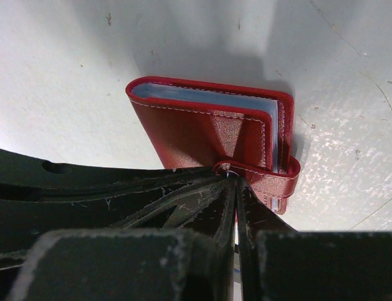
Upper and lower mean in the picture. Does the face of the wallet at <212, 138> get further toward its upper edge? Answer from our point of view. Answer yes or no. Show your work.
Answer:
Normal (right, down, forward): (-0.40, 0.72, -0.57)
Result: no
